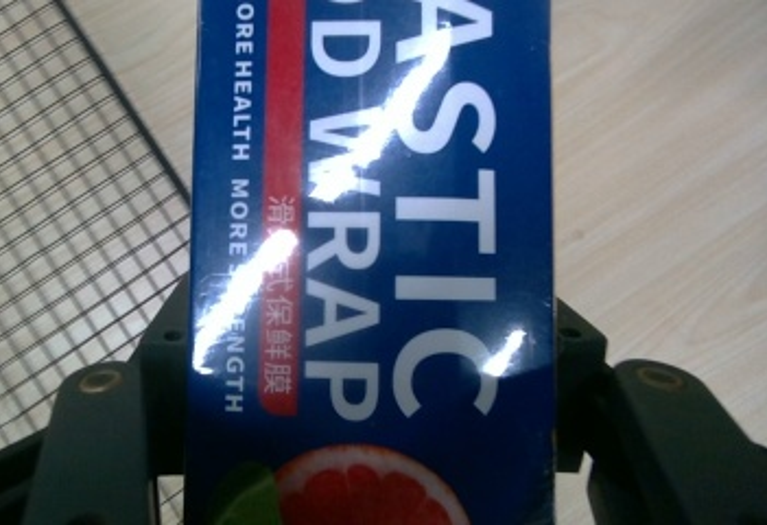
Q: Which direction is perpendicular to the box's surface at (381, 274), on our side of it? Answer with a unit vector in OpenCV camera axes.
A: [0.17, -0.07, -0.98]
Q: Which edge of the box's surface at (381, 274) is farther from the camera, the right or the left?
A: The right edge.
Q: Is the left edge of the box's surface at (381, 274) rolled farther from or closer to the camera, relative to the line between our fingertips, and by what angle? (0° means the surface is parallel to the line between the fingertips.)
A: 0 degrees.
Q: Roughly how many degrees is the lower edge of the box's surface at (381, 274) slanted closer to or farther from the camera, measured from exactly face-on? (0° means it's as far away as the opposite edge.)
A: 2 degrees closer to the camera.
